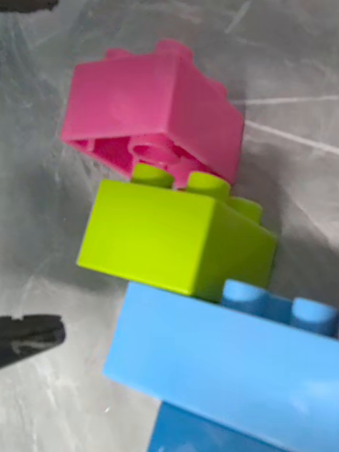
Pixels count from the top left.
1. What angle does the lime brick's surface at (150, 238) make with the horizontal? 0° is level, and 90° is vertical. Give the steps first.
Normal (right, down, forward): (-0.53, -0.31, -0.79)
Up: (-0.58, -0.27, -0.77)
Result: 4°
